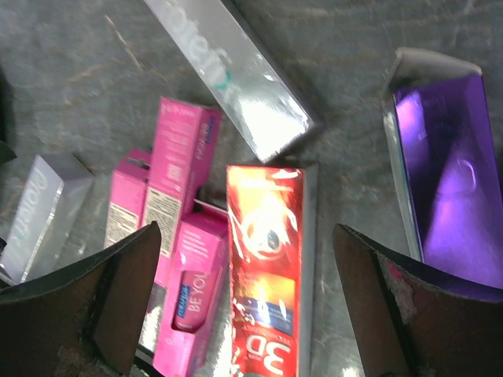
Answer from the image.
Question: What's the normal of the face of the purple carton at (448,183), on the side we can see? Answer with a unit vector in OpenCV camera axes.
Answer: [-0.39, 0.15, -0.91]

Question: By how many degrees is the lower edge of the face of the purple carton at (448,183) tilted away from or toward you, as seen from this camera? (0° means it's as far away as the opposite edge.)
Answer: 8° away

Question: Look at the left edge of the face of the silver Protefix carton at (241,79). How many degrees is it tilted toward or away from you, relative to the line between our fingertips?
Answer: 24° away

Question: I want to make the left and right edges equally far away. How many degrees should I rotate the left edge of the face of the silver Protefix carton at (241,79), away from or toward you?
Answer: turn it 26° toward me

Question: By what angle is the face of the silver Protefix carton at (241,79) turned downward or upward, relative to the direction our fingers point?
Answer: 38° up

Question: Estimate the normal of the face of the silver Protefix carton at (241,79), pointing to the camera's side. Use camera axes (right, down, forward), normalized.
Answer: [-0.40, 0.18, -0.90]

